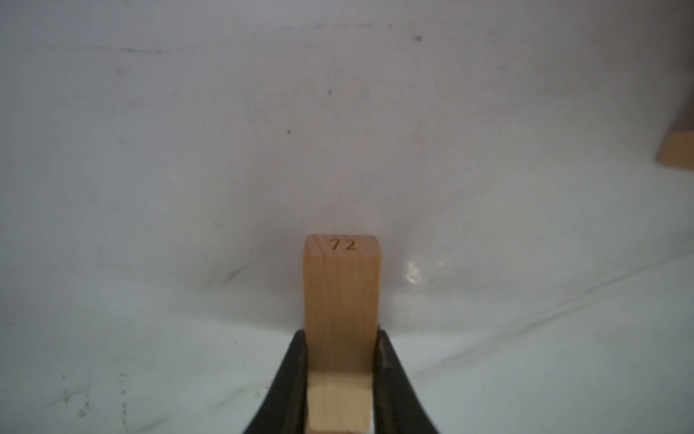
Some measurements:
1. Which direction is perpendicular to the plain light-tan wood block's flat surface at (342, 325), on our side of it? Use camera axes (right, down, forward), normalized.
(0.02, 0.28, -0.96)
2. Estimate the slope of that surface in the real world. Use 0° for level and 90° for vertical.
6°
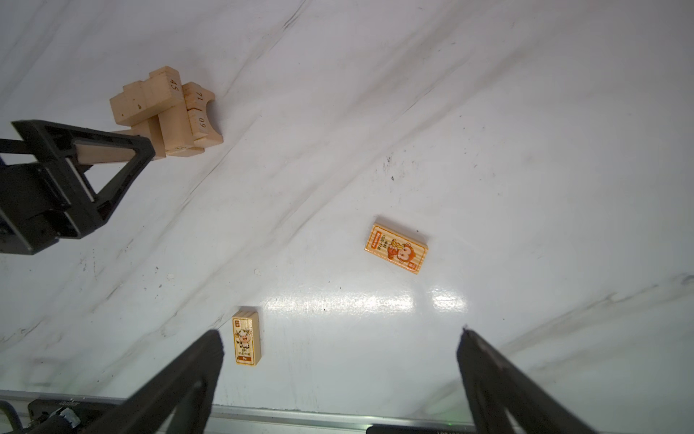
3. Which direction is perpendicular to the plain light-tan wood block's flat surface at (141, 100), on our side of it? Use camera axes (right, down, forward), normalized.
(-0.20, 0.14, -0.97)
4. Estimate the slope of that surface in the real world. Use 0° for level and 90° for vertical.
1°
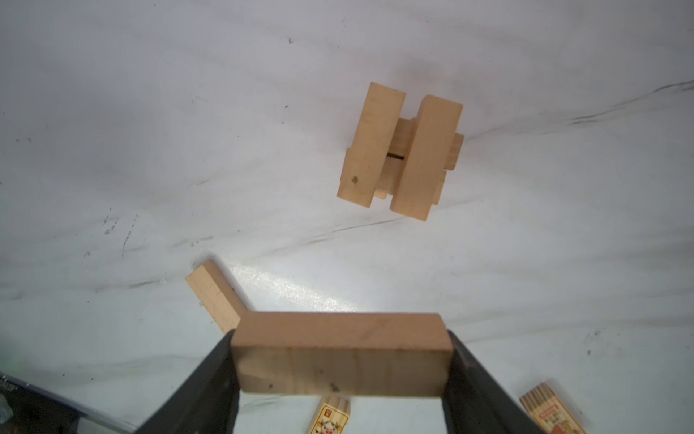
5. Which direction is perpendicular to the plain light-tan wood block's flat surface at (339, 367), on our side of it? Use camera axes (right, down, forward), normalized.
(0.01, 0.40, -0.92)
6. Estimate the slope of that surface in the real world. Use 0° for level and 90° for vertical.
14°
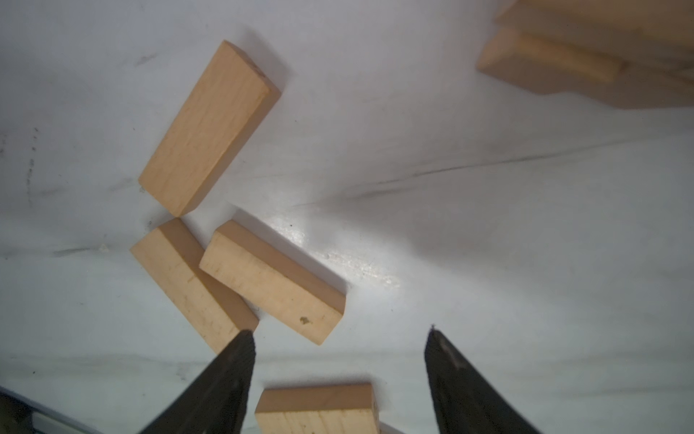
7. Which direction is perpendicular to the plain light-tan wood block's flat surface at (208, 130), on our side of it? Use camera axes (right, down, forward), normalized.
(-0.10, 0.33, -0.94)
